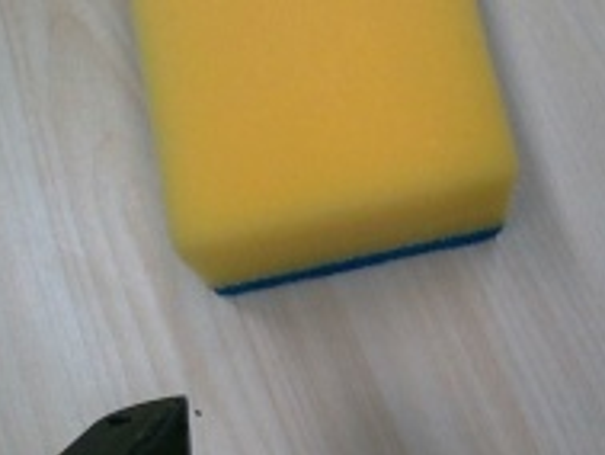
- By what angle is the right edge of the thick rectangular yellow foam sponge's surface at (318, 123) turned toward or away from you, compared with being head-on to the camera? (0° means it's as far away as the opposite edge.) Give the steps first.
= Normal (right, down, forward): x=-0.15, y=-0.33, z=-0.93
Result: 8° toward me
